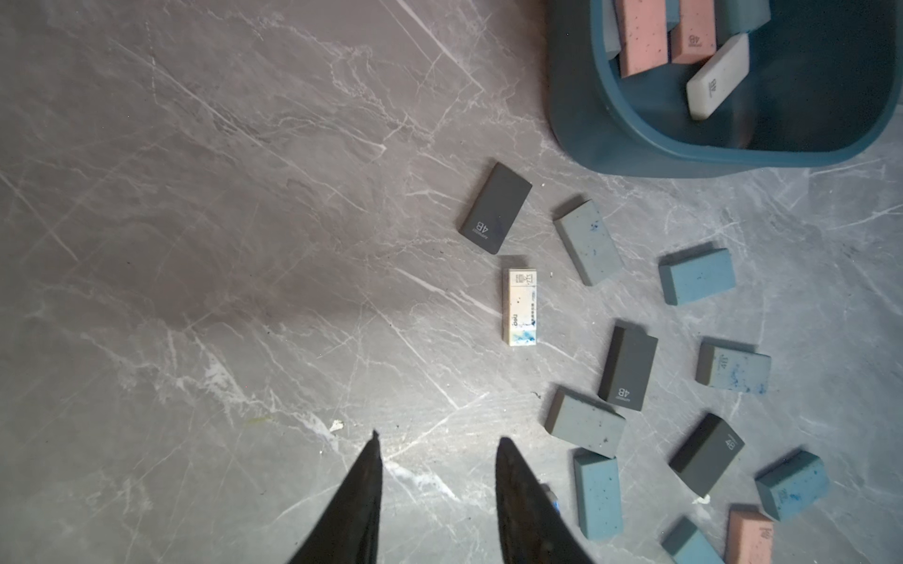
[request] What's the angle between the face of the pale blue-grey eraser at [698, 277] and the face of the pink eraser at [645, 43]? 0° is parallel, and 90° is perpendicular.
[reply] 16 deg
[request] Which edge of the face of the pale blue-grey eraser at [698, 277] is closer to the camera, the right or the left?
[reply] Left
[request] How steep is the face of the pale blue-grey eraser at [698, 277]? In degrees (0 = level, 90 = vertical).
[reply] 1 deg
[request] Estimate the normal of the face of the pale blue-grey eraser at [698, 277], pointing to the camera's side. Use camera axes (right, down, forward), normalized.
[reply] x=0.17, y=0.03, z=-0.99
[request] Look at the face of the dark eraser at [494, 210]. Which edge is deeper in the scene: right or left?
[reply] Right
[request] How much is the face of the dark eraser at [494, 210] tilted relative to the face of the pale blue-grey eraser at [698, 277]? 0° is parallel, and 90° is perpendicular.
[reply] 1 deg
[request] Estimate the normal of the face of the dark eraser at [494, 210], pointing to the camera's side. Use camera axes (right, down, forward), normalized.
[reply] x=0.17, y=0.01, z=-0.98
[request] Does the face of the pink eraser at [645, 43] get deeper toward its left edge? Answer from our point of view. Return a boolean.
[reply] False
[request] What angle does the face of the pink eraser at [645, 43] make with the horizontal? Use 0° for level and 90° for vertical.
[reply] 16 deg
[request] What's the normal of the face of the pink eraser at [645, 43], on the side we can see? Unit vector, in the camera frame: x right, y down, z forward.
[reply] x=0.12, y=0.30, z=-0.95
